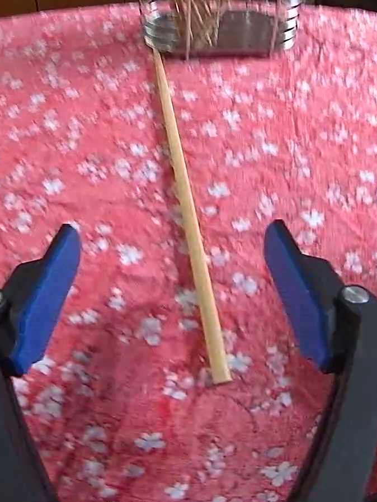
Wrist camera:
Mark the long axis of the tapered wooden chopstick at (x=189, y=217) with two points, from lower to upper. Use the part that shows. (x=222, y=382) and (x=155, y=49)
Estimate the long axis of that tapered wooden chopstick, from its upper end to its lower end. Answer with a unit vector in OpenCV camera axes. x=0.16, y=0.87, z=-0.47
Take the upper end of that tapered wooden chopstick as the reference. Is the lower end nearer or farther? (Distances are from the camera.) nearer
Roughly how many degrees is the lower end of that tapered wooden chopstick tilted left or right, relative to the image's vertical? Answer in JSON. {"direction": "right", "degrees": 11}
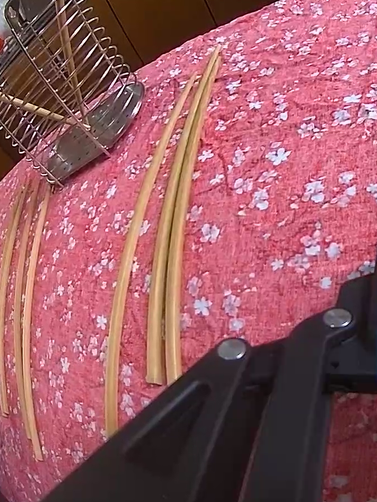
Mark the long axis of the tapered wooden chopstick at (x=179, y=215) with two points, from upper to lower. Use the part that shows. (x=218, y=50) and (x=175, y=383)
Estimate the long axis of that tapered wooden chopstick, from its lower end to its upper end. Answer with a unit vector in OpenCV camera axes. x=0.10, y=-0.89, z=0.44
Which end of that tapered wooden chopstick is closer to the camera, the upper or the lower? lower
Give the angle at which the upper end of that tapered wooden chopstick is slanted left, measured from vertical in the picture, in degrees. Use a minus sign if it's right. -7
